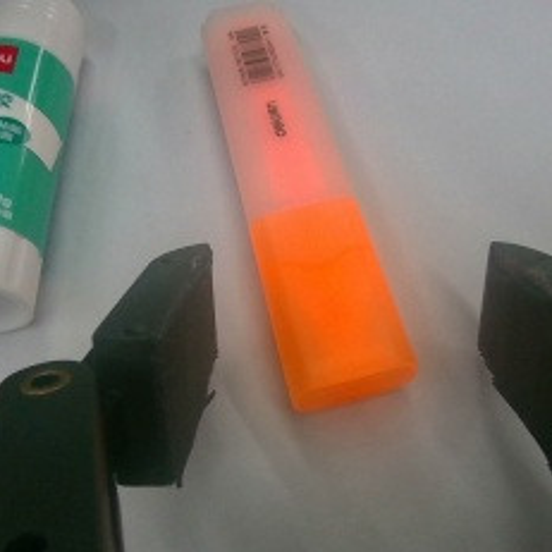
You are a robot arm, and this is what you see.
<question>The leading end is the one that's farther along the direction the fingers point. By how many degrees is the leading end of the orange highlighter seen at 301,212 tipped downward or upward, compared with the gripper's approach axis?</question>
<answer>42 deg up</answer>
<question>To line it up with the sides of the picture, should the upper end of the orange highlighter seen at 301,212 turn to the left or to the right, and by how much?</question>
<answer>turn it 18 deg right</answer>
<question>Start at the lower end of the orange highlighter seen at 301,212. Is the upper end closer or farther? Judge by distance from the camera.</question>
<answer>farther</answer>
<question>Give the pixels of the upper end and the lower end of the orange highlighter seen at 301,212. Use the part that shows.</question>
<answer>235,5 and 360,398</answer>
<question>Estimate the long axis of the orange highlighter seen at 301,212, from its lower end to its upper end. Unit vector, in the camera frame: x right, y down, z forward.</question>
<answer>[-0.22, -0.83, 0.52]</answer>
